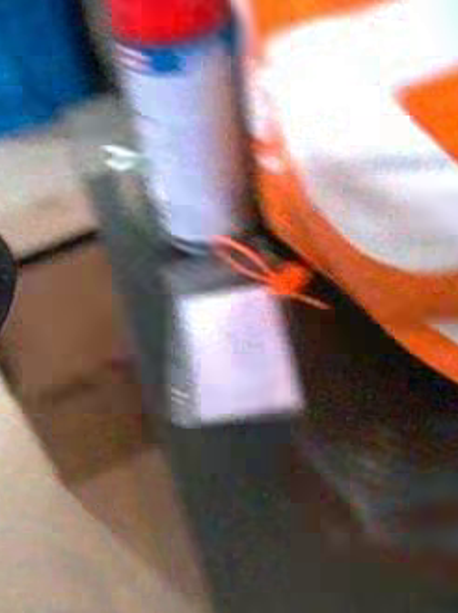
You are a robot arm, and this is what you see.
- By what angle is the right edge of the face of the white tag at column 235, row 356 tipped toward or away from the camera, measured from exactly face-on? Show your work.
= Normal (right, down, forward): x=-0.11, y=-0.62, z=-0.78
Result: Toward the camera by 7°
